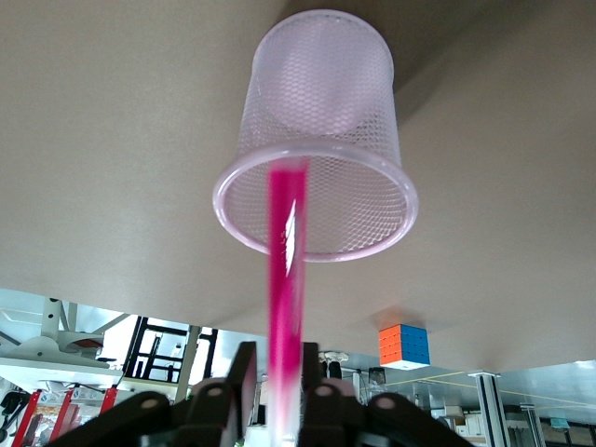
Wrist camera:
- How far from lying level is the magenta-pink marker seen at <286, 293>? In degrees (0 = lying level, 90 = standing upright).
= 46 degrees
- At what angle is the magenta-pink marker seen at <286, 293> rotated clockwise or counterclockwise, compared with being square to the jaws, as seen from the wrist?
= CW by 3 degrees
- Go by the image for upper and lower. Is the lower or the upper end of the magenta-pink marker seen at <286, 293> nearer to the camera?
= Upper
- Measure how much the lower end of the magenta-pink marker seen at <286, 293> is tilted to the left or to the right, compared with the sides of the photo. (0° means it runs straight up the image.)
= Left by 2 degrees
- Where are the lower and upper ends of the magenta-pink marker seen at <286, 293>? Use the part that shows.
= <282, 446> and <290, 158>
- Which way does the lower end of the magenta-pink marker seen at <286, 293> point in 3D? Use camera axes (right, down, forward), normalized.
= [-0.03, 0.97, 0.22]
